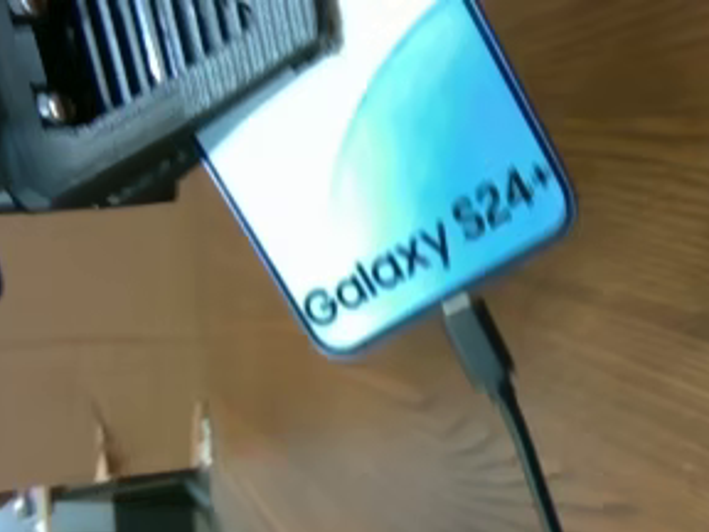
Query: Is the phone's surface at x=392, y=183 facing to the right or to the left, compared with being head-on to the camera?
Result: to the left
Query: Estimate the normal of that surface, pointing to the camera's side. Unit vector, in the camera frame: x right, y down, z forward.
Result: x=-0.39, y=0.18, z=-0.90
